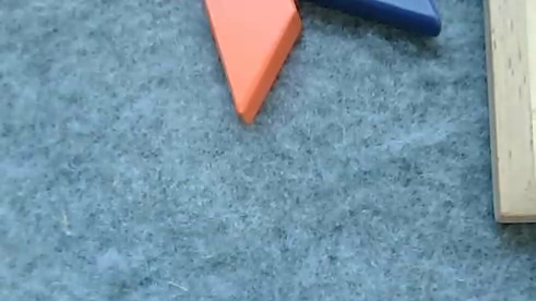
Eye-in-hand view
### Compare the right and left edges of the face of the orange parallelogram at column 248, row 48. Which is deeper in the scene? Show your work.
Normal (right, down, forward): (-0.22, -0.28, -0.93)
Result: left

